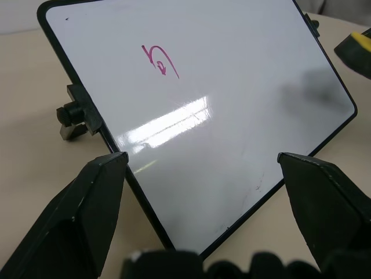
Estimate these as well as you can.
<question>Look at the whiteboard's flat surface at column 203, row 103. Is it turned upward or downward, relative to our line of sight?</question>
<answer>Upward.</answer>
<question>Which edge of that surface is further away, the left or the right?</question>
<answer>The right edge.</answer>
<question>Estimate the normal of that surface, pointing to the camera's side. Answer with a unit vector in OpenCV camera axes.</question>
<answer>x=0.41, y=-0.25, z=-0.88</answer>
